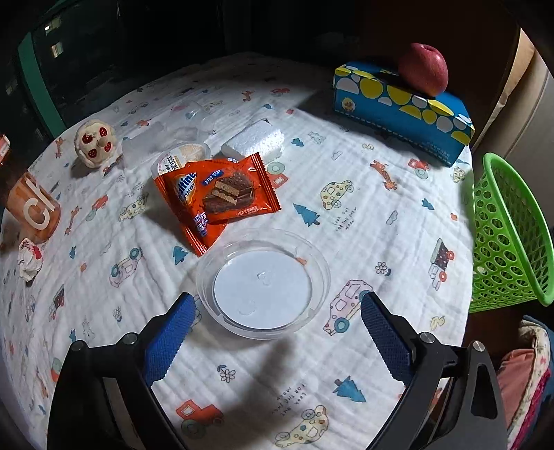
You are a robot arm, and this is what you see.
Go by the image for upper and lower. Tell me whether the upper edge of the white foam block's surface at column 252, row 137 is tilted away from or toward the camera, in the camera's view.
away
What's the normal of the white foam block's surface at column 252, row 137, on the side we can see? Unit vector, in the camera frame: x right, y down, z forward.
x=-0.03, y=-0.46, z=-0.89
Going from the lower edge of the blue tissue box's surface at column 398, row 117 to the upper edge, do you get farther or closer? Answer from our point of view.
closer
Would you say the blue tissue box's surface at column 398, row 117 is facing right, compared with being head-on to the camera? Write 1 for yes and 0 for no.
0
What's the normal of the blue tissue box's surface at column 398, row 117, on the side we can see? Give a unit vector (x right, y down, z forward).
x=-0.52, y=0.81, z=-0.27
